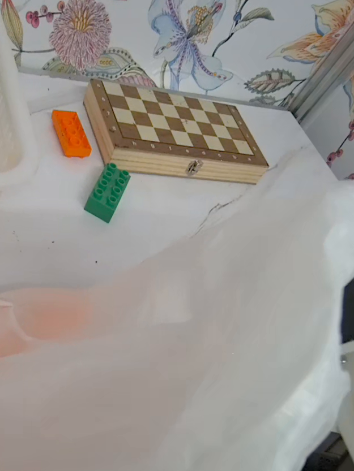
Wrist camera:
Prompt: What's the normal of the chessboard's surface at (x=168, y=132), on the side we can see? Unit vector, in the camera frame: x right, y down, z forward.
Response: x=0.49, y=-0.63, z=-0.61

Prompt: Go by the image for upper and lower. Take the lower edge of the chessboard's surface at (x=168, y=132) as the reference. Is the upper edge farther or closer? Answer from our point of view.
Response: farther

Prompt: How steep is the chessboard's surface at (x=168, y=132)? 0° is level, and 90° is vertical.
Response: 0°

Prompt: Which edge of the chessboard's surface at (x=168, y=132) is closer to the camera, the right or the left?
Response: the left edge

